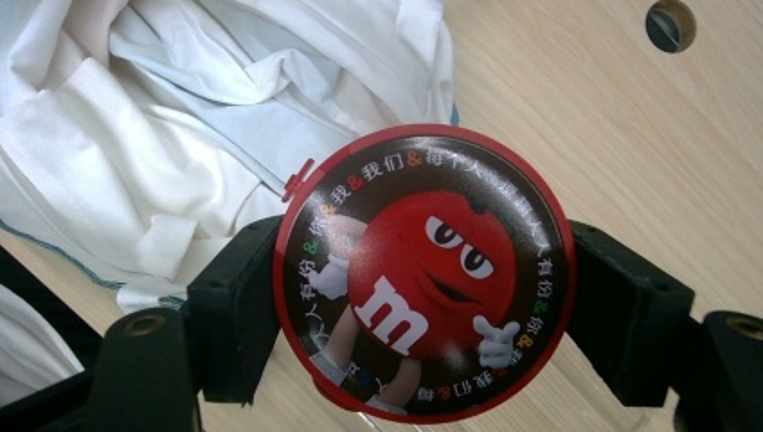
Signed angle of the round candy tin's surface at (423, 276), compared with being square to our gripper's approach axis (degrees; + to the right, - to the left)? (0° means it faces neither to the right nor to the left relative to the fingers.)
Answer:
1
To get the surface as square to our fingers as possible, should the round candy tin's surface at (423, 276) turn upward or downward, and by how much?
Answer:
Turn it 12° down.
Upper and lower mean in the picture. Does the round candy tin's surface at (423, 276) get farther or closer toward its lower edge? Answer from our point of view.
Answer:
Farther.
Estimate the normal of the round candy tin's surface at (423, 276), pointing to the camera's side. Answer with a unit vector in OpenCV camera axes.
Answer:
x=0.02, y=0.10, z=-1.00
